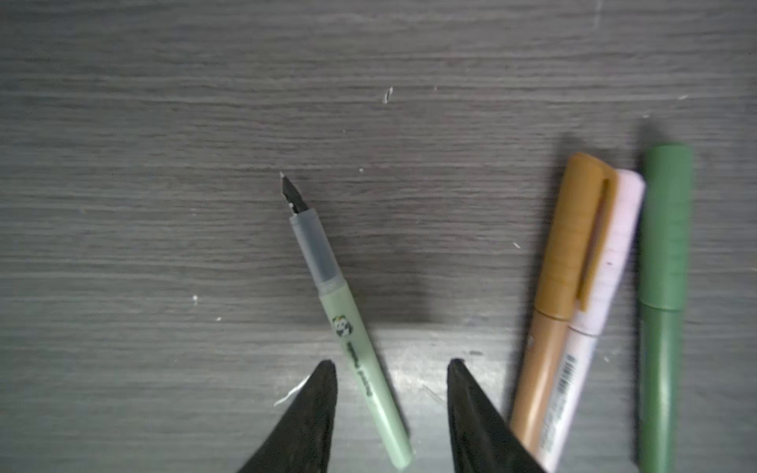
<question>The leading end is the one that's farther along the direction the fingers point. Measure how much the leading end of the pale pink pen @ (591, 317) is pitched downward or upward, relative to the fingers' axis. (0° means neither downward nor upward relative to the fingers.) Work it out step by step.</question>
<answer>Ends: upper (640, 171); lower (540, 466)
Axis, lower to upper (right, down, forward): (0.21, -0.96, -0.20)
Fingers: (0.02, -0.48, 0.88)
Result: up by 73 degrees</answer>
